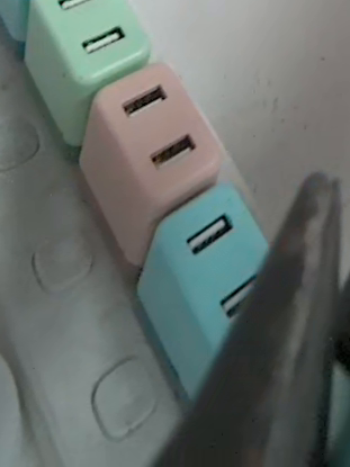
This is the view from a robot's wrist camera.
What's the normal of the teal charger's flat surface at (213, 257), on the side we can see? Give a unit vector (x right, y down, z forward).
[0.07, -0.38, -0.92]
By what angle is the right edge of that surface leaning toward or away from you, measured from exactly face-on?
7 degrees away from me
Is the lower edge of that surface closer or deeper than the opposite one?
closer
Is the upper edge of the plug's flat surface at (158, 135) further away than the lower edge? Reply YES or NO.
YES
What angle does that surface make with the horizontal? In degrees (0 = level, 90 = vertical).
0 degrees
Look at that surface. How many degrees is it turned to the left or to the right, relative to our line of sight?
5 degrees to the right
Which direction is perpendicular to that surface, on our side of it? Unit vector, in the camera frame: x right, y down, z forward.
[0.10, -0.39, -0.91]
